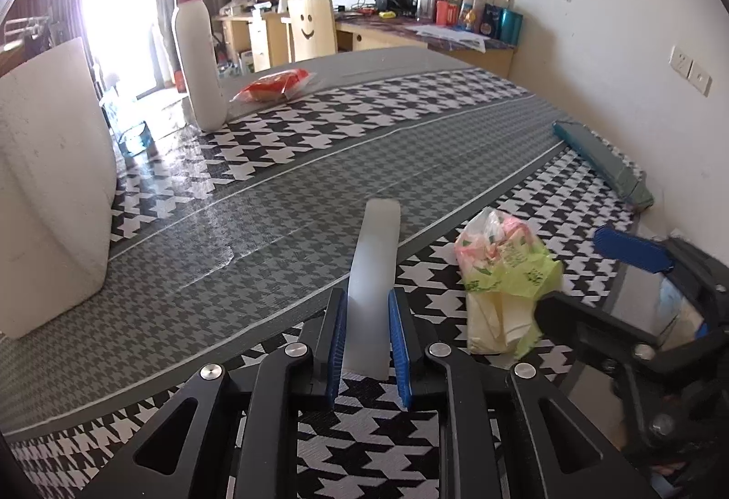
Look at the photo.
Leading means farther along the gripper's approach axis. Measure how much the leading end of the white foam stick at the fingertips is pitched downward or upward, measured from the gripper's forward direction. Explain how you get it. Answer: Ends: upper (382, 198); lower (359, 378)
Axis, lower to upper (right, down, forward): [0.13, -0.82, 0.56]
Fingers: [0.00, -0.35, 0.94]
Result: 35 deg up
